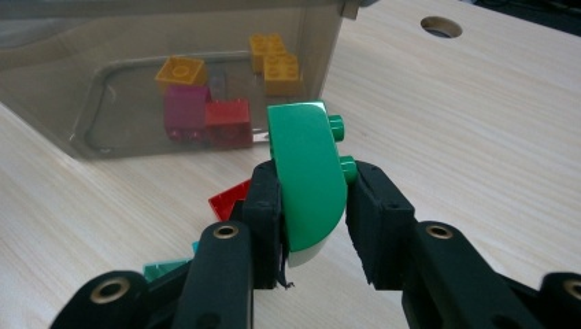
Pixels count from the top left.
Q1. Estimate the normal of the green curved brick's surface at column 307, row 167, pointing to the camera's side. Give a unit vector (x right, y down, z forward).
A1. [0.00, -0.38, -0.92]

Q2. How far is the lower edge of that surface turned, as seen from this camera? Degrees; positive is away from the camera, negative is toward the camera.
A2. -22

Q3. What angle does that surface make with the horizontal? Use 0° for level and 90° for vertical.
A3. 13 degrees.

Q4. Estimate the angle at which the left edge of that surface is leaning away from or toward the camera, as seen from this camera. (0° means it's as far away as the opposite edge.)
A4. 3 degrees toward.

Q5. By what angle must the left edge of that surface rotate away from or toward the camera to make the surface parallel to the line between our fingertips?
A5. Turn it 1 degree toward the camera.

